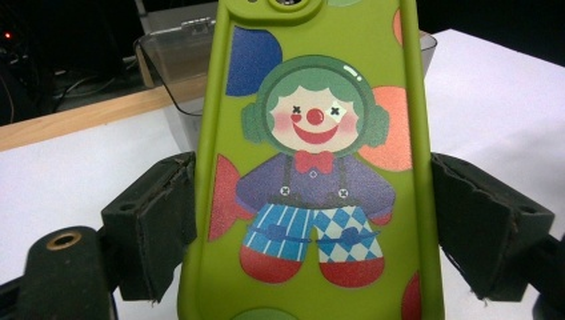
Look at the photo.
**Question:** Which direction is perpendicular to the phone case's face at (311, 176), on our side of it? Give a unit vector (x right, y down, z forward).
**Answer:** [-0.05, -0.22, -0.97]

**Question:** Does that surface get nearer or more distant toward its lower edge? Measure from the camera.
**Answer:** Nearer.

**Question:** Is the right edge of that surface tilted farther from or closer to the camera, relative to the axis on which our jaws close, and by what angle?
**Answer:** Closer to the camera by 3°.

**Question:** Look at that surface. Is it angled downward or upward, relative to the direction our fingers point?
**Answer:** Upward.

